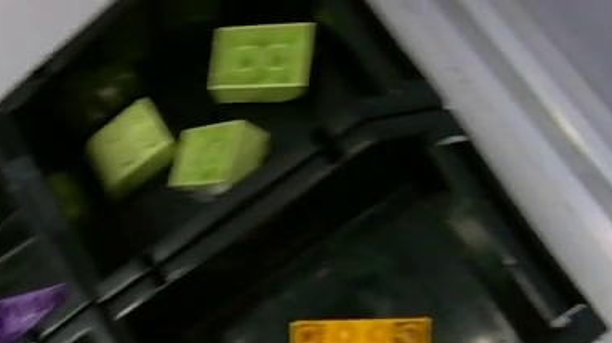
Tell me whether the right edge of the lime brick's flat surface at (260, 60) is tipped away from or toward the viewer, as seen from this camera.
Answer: Toward the viewer.
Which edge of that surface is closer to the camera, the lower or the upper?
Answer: The lower edge.
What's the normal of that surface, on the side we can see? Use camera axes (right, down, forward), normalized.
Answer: x=-0.15, y=-0.24, z=-0.96
